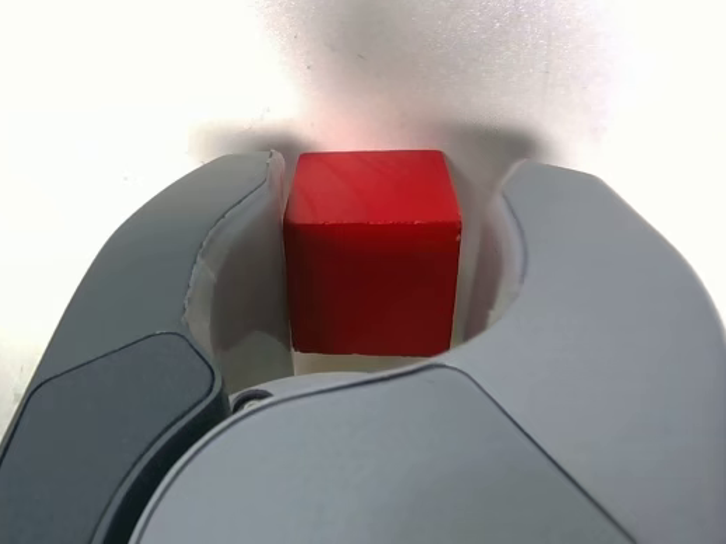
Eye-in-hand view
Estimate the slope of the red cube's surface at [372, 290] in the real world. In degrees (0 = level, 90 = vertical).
6°

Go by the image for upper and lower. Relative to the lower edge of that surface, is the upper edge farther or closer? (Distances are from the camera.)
Closer

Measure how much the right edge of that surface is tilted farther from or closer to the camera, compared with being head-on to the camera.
Farther from the camera by 1°

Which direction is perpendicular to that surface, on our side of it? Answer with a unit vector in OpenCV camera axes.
x=0.01, y=0.50, z=-0.87

